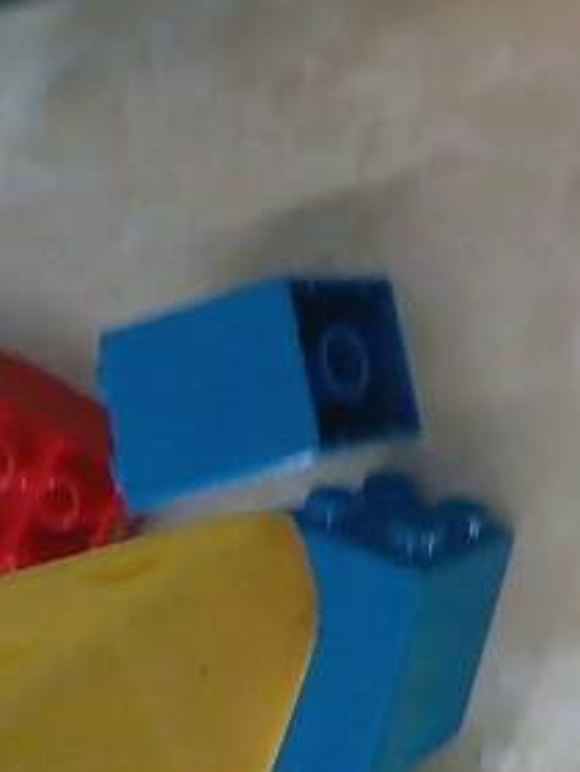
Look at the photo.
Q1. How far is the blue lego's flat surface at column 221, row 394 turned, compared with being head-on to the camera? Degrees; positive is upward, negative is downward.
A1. -4

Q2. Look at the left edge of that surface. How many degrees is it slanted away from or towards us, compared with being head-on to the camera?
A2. Away from us by 39 degrees

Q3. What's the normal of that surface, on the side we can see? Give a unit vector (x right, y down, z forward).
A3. (-0.59, 0.06, -0.81)

